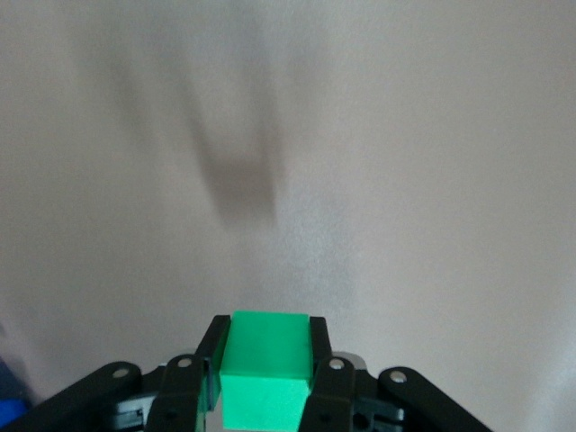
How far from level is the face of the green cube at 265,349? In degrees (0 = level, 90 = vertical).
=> 86 degrees.
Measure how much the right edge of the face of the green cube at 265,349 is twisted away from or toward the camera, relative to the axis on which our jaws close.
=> 5 degrees away.
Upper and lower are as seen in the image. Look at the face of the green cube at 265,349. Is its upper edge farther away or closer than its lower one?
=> Farther away.
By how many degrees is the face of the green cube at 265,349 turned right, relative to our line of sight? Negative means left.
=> 3
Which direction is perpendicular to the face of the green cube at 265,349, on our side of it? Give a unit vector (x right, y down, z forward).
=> (0.07, -0.91, -0.41)
